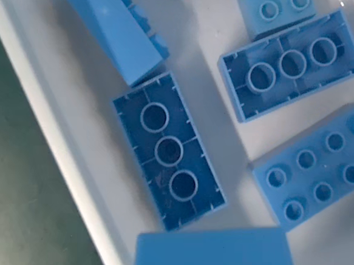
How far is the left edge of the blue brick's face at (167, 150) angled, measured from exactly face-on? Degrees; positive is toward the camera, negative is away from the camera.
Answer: 1
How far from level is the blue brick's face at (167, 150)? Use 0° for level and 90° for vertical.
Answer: 4°.
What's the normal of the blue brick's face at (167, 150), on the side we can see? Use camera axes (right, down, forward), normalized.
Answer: x=0.04, y=-0.03, z=-1.00
